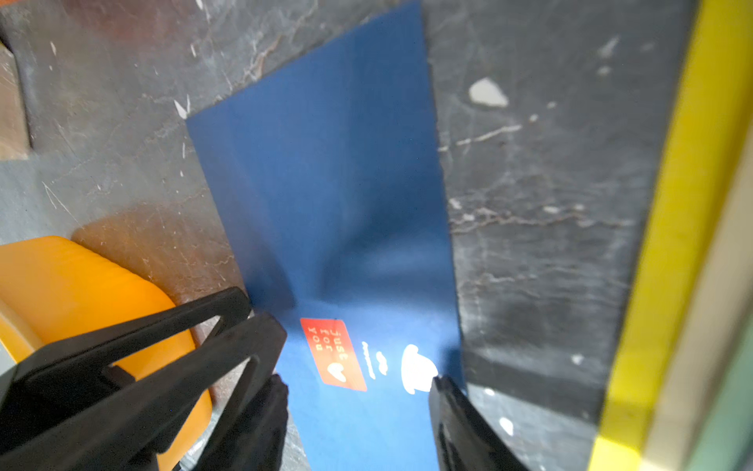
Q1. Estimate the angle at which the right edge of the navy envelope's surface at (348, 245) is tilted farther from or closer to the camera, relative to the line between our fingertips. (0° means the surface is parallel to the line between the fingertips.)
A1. closer by 26°

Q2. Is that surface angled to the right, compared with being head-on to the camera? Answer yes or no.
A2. no

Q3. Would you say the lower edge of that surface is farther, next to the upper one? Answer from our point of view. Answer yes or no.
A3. yes

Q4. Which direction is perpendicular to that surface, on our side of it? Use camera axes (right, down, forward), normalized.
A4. [-0.42, 0.36, -0.84]

